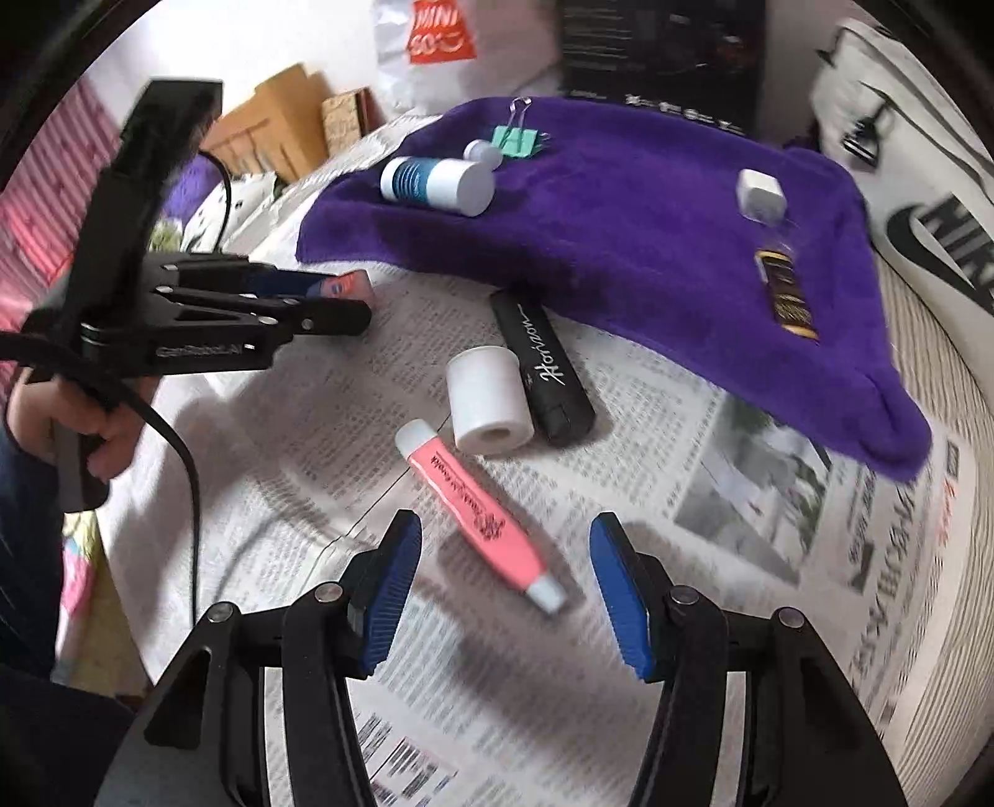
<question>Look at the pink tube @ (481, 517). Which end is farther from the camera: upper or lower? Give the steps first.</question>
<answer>Ends: lower (561, 607); upper (406, 423)
Axis, upper to lower (right, down, forward): x=0.62, y=0.62, z=-0.48
Result: the upper end</answer>
